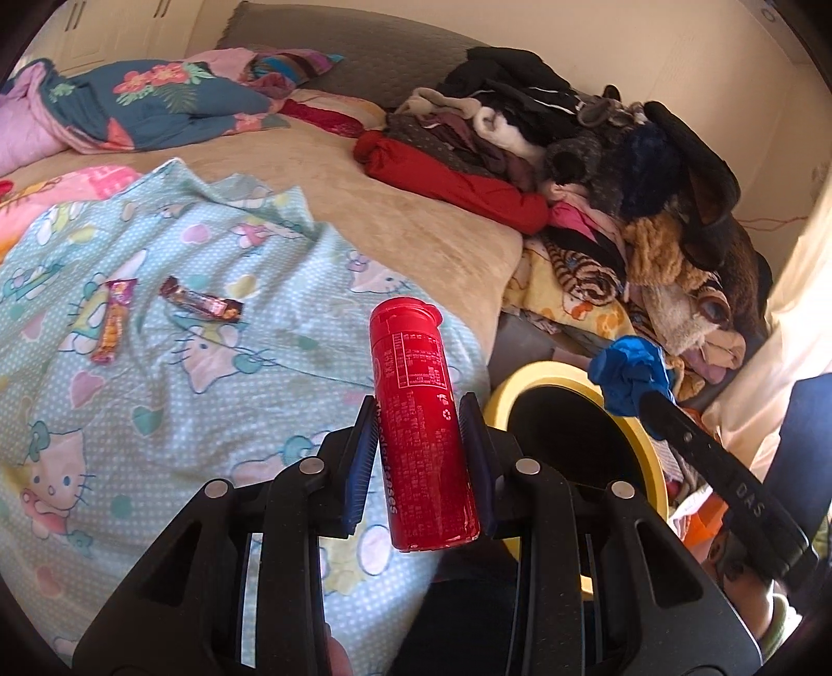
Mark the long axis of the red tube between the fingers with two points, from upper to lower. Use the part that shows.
400,297 and 437,550
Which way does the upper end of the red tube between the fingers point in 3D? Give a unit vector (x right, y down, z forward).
(-0.13, -0.87, 0.48)
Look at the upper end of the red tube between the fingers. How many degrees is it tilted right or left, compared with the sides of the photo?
8° left
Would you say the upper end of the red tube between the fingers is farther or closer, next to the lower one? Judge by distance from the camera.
Farther
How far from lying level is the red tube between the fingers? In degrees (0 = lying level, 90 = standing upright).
14°
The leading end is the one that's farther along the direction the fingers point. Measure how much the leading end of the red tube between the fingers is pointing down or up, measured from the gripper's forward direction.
45° up
